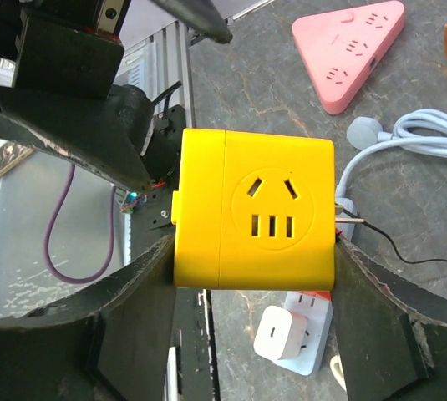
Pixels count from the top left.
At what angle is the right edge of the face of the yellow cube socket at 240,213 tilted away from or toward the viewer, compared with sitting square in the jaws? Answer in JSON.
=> {"direction": "away", "degrees": 9}
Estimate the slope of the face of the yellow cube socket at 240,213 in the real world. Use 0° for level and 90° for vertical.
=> 37 degrees.
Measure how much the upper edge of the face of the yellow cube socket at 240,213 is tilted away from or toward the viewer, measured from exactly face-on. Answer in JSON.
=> {"direction": "away", "degrees": 7}
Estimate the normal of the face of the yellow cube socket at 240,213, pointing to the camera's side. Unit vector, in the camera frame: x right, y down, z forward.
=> (0.06, -0.16, -0.98)
